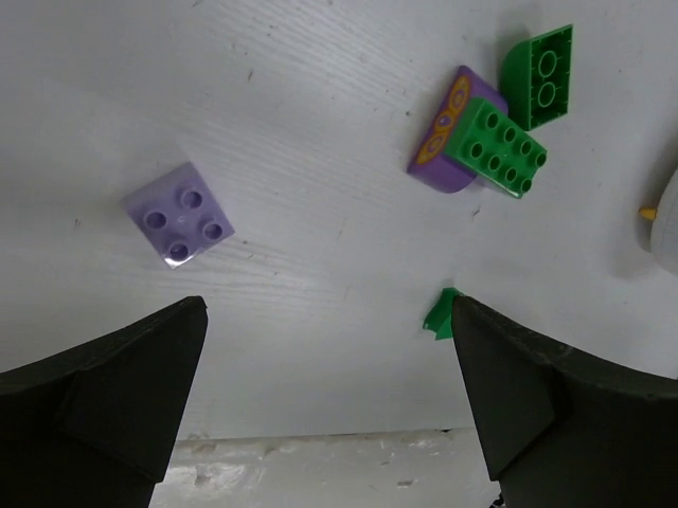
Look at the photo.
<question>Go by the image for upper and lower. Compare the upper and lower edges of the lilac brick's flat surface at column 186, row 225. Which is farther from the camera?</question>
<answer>the lower edge</answer>
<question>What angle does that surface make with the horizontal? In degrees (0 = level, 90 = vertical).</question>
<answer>4°</answer>
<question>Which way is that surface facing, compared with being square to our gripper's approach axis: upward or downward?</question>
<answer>upward</answer>
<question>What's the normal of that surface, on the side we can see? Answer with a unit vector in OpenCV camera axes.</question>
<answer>[0.43, 0.33, -0.84]</answer>
